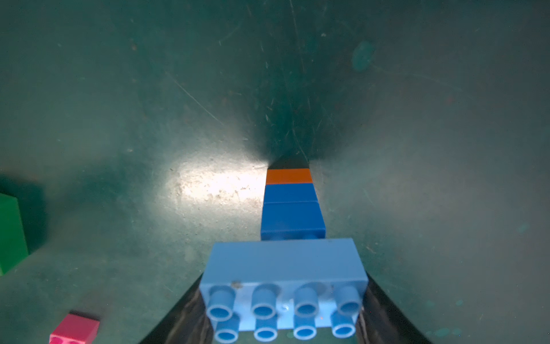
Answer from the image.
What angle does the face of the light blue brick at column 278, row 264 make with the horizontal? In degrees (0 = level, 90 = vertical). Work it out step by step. Normal (right, down, forward): [0.01, -0.85, -0.53]
Up: [0.00, 0.43, -0.90]
Result: 83°
